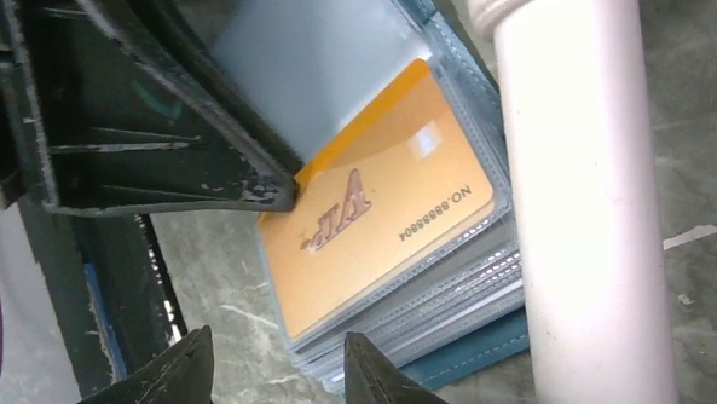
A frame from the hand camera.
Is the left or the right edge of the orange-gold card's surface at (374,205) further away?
The left edge.
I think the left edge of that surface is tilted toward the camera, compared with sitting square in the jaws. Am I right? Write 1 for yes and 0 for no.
0
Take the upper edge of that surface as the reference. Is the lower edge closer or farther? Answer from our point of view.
Closer.
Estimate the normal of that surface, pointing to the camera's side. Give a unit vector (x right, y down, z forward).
x=-0.60, y=-0.17, z=-0.78
